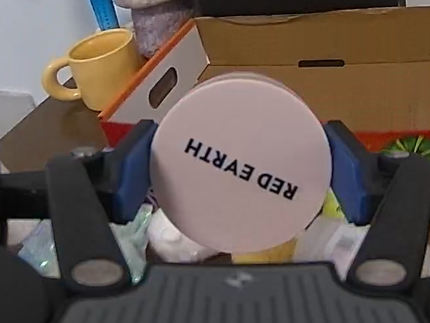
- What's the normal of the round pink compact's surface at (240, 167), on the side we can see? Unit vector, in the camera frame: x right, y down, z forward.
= x=-0.17, y=0.30, z=-0.94
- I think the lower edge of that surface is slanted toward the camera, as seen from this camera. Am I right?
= No
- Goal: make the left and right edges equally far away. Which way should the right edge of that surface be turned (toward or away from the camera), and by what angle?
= Turn it away from the camera by 7°
